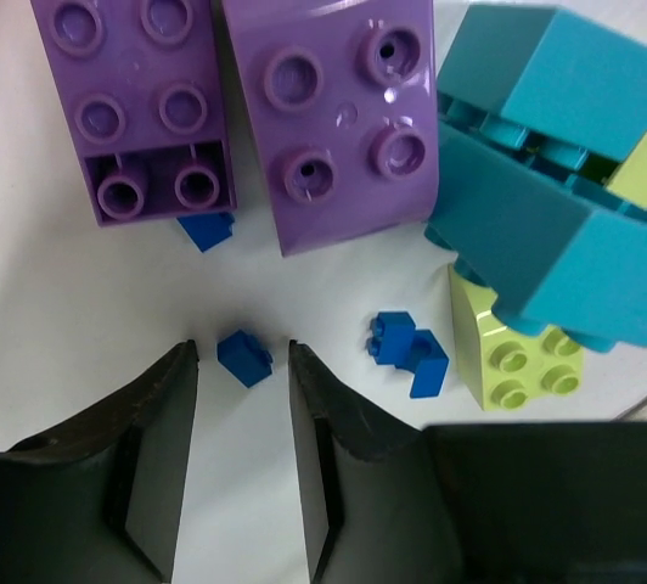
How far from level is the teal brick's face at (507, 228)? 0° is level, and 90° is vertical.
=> 89°
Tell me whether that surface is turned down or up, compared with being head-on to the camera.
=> up
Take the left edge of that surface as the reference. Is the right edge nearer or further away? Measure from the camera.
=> nearer
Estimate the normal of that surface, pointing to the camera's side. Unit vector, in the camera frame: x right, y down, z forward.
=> x=-0.90, y=-0.20, z=-0.38
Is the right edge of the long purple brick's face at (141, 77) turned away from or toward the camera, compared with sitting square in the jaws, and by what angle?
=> away by 5°
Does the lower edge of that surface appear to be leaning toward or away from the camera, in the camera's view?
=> away
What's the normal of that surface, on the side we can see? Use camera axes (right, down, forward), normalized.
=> x=0.20, y=0.54, z=-0.82
